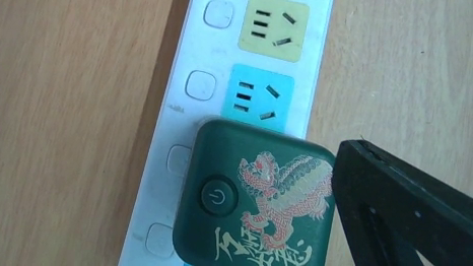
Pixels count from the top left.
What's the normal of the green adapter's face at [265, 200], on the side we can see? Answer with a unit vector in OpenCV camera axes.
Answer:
[0.08, 0.05, -1.00]
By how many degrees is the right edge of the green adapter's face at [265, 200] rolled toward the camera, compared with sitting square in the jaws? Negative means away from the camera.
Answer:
8
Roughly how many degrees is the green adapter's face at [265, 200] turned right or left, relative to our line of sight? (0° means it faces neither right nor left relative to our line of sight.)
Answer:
8 degrees right
